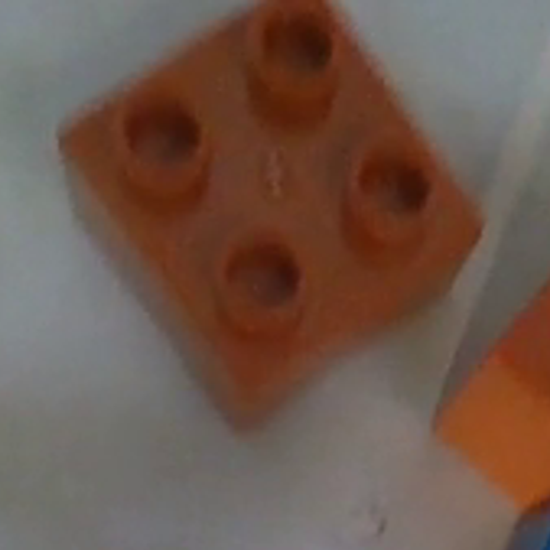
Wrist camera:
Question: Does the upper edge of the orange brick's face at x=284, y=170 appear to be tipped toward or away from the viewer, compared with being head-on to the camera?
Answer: Away.

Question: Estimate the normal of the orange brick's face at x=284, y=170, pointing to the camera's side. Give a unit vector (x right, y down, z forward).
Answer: x=0.06, y=-0.29, z=-0.96

